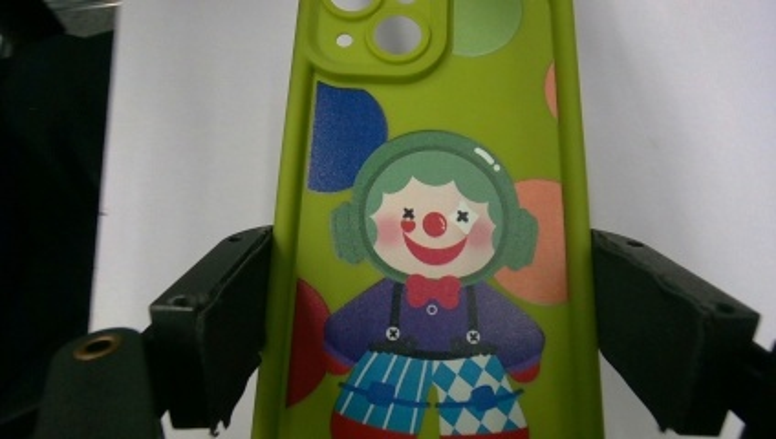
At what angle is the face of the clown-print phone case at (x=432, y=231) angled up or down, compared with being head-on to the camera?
12° up
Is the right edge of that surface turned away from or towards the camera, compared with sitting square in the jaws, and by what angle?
0°
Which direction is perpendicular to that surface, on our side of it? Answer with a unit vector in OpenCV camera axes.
[0.00, -0.23, -0.97]
